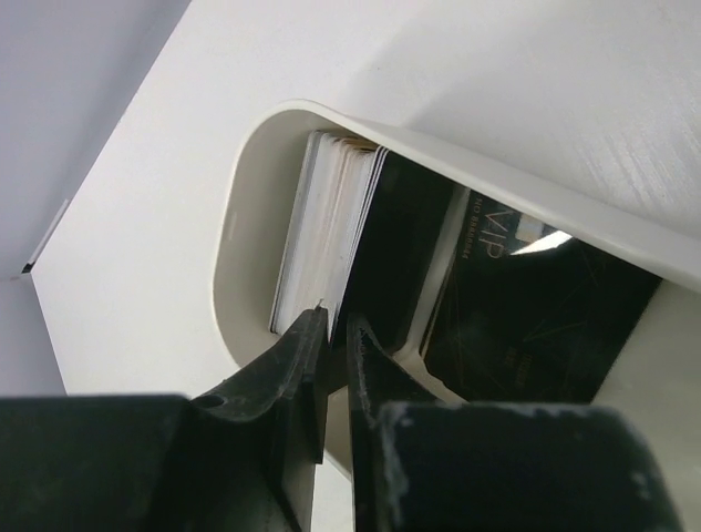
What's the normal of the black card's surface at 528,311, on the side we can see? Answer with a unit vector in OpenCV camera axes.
[-0.56, 0.13, -0.82]

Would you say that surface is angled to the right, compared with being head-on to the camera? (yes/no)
no

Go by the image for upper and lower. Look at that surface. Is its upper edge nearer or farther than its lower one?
nearer

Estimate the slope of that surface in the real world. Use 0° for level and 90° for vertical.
4°

